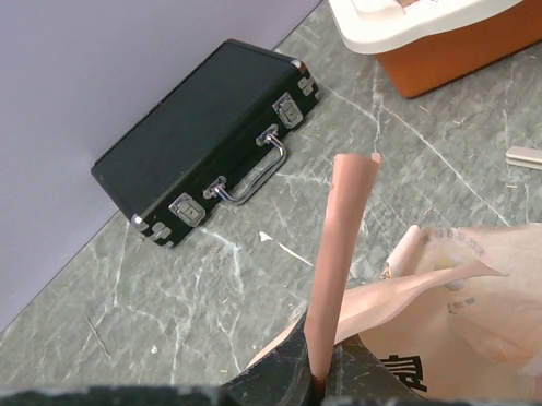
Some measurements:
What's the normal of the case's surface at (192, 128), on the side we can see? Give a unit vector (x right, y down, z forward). x=-0.50, y=-0.58, z=-0.64
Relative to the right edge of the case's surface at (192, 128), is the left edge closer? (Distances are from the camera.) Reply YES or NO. NO
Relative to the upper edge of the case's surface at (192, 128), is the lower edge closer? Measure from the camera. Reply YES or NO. YES
